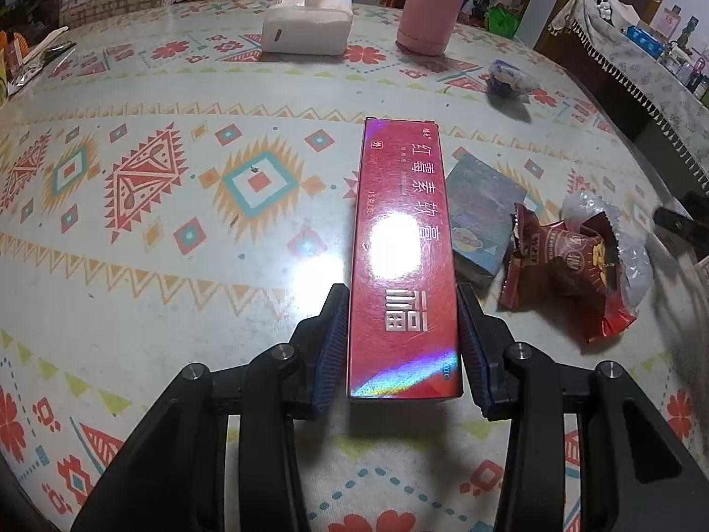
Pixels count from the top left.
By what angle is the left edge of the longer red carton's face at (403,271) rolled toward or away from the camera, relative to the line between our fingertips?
6° toward
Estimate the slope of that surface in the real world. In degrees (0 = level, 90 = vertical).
9°
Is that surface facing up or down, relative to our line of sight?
up
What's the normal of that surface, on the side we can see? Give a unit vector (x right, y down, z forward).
(-0.02, -0.39, -0.92)
